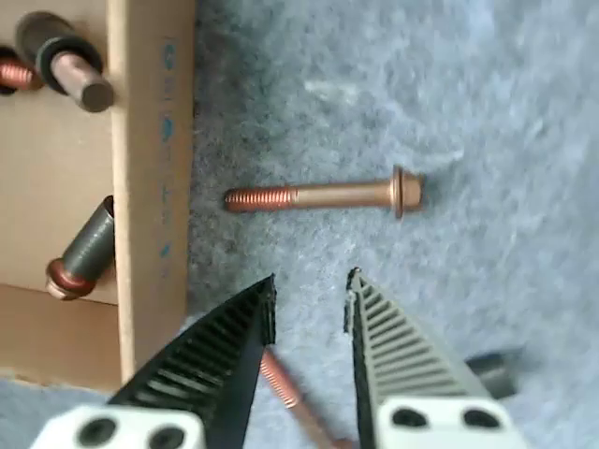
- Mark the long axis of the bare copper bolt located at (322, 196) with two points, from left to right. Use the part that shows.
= (224, 199) and (422, 193)
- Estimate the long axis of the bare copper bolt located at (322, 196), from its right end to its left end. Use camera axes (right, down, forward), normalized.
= [-0.95, 0.01, 0.31]
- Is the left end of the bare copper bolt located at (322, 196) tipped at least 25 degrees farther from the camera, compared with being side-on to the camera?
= no
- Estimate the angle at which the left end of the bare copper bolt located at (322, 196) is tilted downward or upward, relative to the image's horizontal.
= 2 degrees downward
